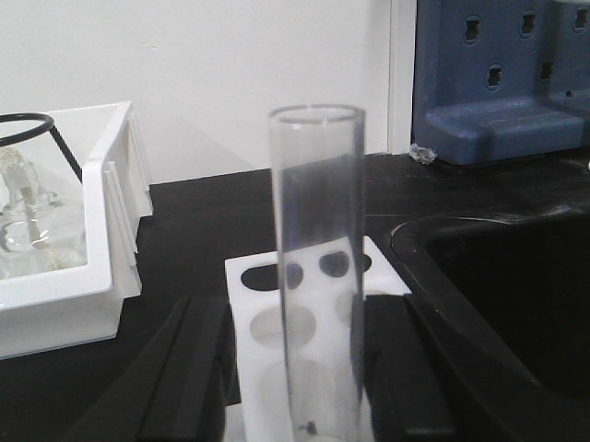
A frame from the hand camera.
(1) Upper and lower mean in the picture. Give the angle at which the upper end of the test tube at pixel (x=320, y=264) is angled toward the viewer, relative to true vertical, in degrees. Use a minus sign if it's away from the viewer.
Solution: -12
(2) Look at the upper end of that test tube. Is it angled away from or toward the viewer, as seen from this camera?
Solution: toward
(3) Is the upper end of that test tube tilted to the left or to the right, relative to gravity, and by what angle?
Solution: right by 4 degrees
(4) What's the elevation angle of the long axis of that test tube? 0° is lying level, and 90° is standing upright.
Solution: 78 degrees
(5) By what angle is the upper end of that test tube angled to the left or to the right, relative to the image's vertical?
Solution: left by 1 degree
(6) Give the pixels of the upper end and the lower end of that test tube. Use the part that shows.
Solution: (x=318, y=104) and (x=323, y=441)
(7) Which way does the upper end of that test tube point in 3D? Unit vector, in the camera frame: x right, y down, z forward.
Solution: [-0.03, -0.96, -0.28]
